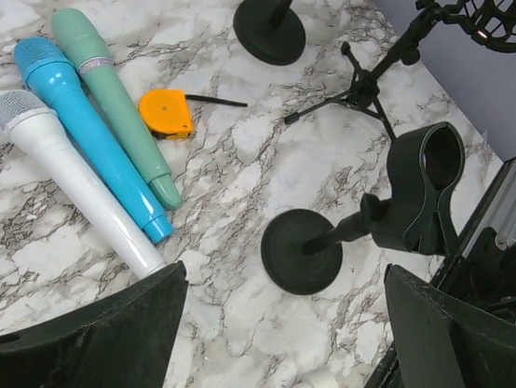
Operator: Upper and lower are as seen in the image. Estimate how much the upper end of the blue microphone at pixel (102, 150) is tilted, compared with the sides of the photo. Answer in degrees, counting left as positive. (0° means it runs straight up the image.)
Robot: 35
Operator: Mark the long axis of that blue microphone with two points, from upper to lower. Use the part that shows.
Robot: (24, 39) and (163, 238)
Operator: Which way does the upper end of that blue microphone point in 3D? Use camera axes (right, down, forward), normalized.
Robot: (-0.55, -0.83, 0.05)
